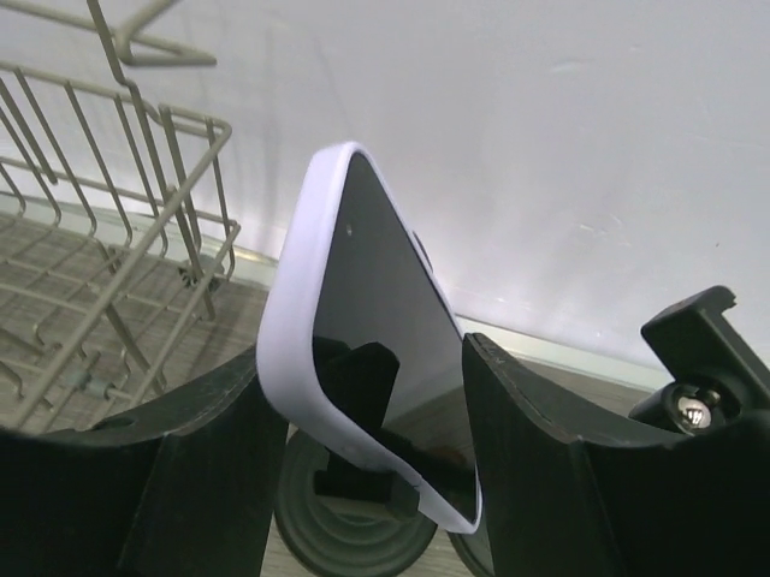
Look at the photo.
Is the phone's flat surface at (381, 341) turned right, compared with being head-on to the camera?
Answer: Yes
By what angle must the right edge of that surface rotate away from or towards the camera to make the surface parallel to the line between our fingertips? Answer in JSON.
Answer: {"turn": "towards", "degrees": 66}
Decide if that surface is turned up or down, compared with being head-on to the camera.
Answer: Up
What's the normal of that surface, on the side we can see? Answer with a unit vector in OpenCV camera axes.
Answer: x=0.92, y=-0.14, z=-0.37
